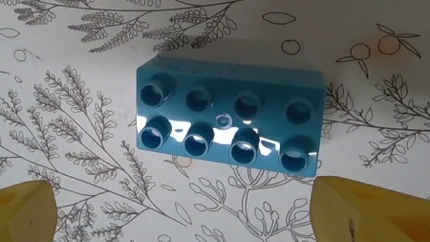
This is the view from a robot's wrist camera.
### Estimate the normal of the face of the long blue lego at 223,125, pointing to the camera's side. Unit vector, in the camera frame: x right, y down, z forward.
[-0.19, 0.37, -0.91]

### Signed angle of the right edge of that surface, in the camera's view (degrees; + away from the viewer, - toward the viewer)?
-11

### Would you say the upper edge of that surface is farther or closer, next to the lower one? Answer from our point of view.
Closer.

